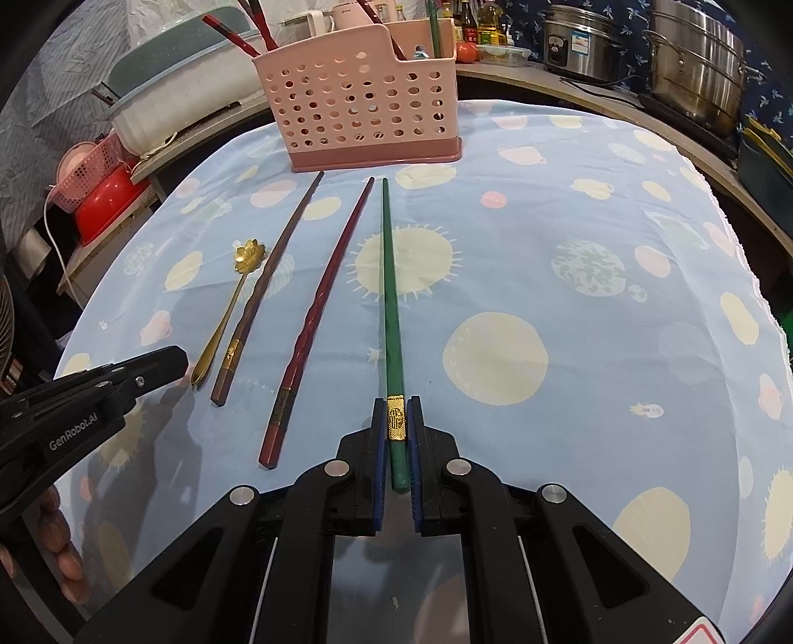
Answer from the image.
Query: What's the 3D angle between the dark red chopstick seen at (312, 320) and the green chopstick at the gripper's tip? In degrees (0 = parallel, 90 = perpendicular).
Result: 13 degrees
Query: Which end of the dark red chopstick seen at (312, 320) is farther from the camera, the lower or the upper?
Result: the upper end
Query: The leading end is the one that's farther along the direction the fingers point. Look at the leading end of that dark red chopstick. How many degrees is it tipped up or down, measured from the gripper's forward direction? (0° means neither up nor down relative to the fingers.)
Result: up by 42 degrees
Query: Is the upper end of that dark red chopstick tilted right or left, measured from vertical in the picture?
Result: right
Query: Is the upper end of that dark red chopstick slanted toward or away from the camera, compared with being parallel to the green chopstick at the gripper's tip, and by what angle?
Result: toward the camera by 8 degrees
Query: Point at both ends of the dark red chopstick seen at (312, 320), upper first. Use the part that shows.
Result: (373, 177) and (265, 467)
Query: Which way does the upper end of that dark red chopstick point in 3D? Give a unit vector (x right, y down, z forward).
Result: x=0.16, y=-0.81, z=0.57
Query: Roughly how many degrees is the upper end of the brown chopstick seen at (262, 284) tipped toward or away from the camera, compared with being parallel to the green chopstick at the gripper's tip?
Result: toward the camera by 8 degrees
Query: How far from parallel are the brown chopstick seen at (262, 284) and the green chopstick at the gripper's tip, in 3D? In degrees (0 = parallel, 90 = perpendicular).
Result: 9 degrees
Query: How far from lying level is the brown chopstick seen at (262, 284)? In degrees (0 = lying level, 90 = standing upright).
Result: 1 degree
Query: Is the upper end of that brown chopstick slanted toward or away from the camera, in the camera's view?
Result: away from the camera
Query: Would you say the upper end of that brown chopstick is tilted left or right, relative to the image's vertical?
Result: right
